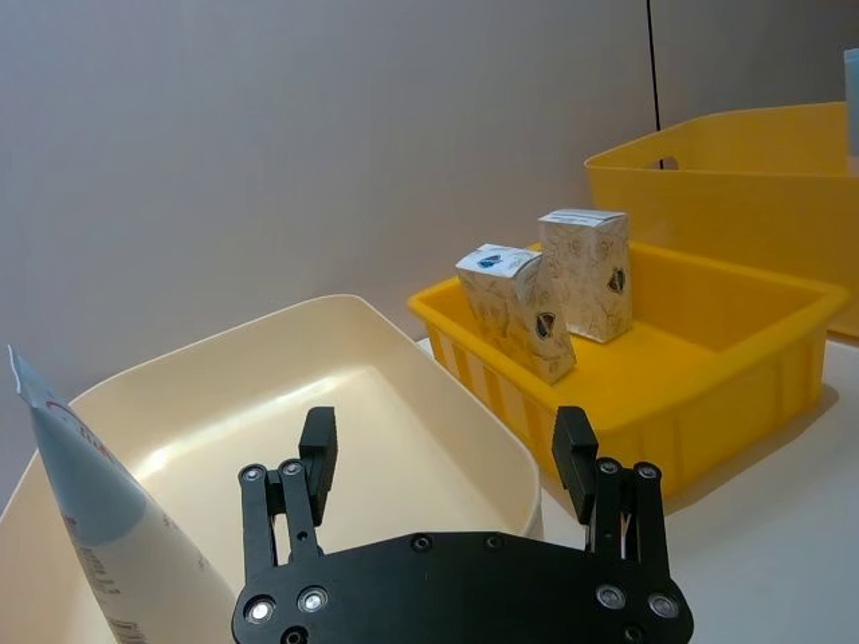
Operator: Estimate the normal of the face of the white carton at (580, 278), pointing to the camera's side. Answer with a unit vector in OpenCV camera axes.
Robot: x=-0.82, y=0.38, z=-0.43
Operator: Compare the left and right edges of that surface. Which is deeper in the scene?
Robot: left
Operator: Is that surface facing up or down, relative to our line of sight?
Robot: down
